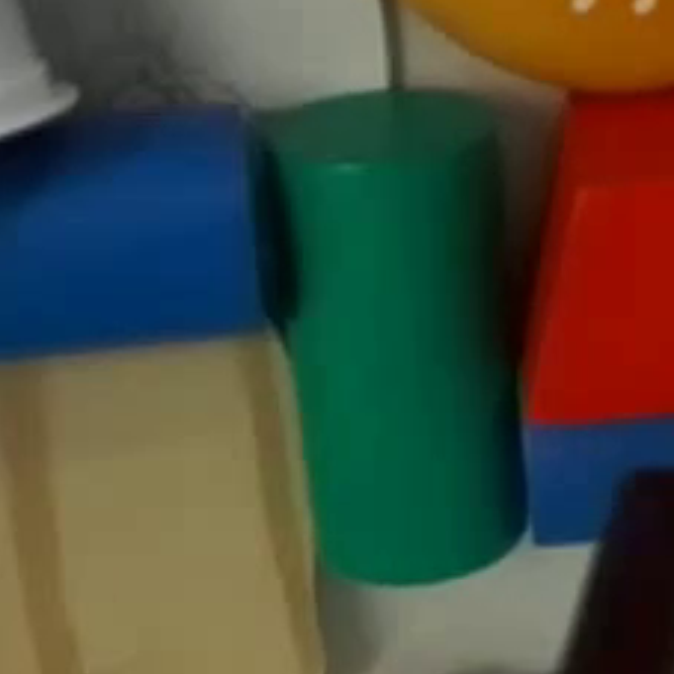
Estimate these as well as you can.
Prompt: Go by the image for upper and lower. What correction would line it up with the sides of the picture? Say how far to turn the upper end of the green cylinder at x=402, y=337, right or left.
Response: turn it right by 6°

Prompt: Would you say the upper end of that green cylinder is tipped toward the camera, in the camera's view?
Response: yes

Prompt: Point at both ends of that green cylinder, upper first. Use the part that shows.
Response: x=378, y=92 and x=425, y=582

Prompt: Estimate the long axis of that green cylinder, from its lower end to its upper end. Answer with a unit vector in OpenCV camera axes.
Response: (-0.10, -0.92, -0.39)

